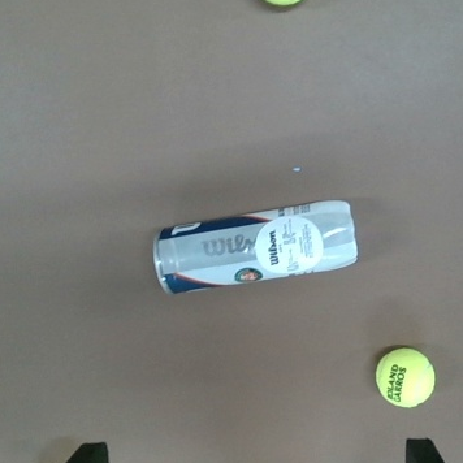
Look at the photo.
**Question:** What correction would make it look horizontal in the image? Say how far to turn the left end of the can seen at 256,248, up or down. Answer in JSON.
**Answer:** {"turn": "up", "degrees": 9}

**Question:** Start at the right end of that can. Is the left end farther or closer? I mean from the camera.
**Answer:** farther

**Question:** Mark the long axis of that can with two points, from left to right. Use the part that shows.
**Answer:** 155,264 and 355,232

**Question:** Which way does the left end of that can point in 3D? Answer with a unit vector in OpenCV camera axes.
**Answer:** [-0.97, 0.16, 0.18]

